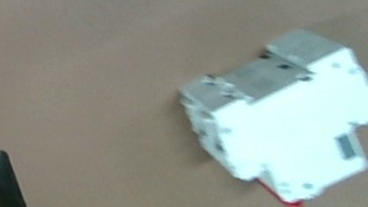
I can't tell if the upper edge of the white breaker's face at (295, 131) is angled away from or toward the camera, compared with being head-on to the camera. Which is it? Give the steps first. Normal (right, down, forward): [0.44, 0.38, -0.81]
Result: Toward.
